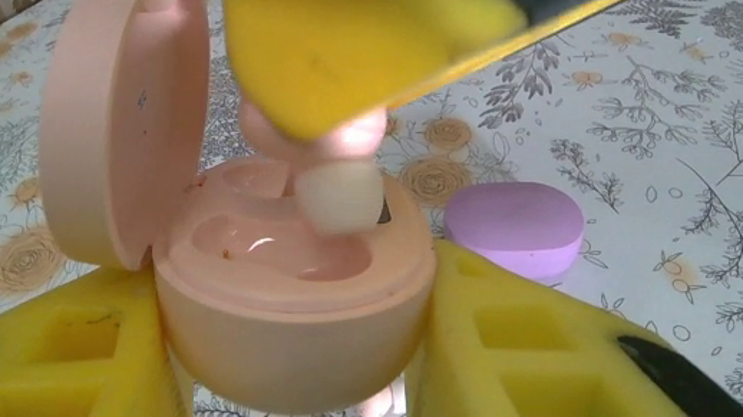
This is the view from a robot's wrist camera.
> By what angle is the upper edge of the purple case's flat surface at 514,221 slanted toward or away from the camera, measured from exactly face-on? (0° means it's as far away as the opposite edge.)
Away from the camera by 40 deg
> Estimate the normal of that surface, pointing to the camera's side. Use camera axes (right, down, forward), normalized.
[-0.06, -0.65, -0.76]
